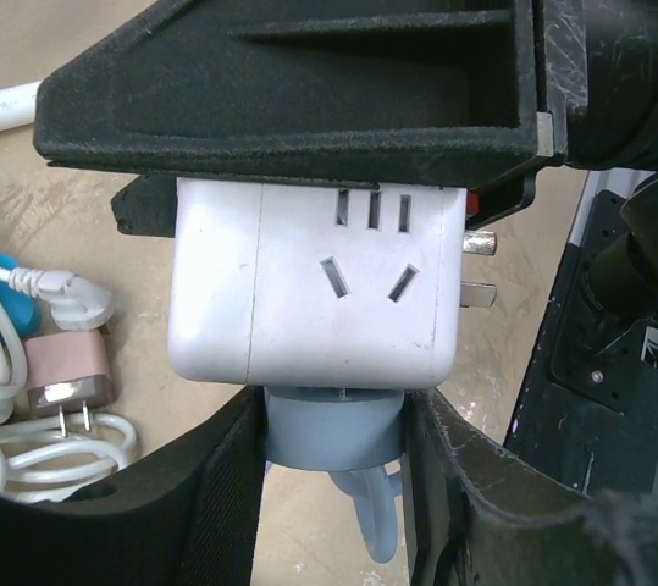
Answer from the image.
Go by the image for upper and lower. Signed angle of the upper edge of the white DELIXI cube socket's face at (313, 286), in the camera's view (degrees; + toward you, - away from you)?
1
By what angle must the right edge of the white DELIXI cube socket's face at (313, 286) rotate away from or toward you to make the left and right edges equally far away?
Turn it 1° toward me
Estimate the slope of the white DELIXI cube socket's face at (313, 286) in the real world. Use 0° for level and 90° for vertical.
26°
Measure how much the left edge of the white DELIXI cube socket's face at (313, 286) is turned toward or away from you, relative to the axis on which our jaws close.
7° toward me
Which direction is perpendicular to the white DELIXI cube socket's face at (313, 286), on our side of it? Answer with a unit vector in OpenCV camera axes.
(0.05, 0.03, -1.00)
